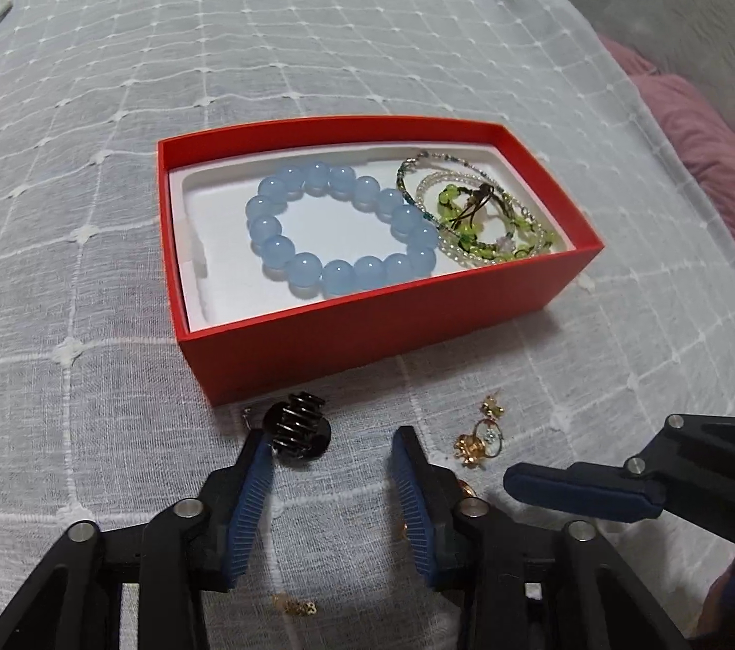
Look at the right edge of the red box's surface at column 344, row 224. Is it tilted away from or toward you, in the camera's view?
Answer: away
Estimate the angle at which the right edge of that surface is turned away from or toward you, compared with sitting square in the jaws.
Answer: away by 10 deg
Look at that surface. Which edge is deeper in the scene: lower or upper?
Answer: upper
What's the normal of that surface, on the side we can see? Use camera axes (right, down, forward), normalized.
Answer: [0.26, -0.41, -0.87]
